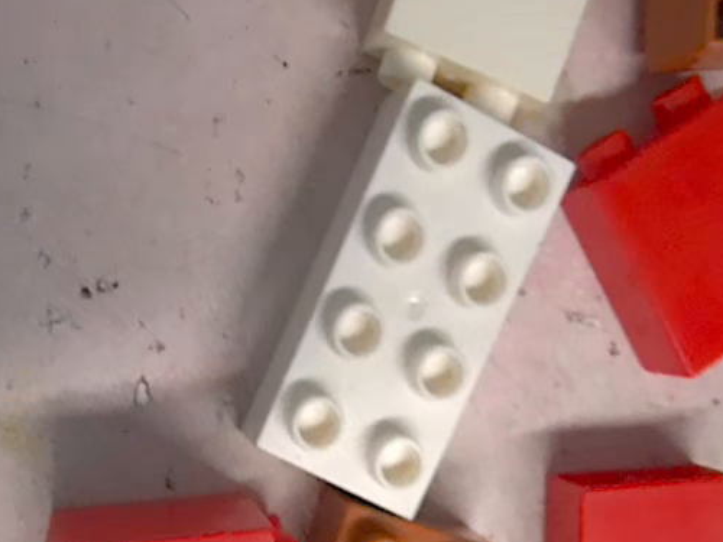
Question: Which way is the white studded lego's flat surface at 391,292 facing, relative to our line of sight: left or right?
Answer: Right

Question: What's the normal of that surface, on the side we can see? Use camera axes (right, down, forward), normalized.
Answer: x=0.30, y=0.00, z=-0.96

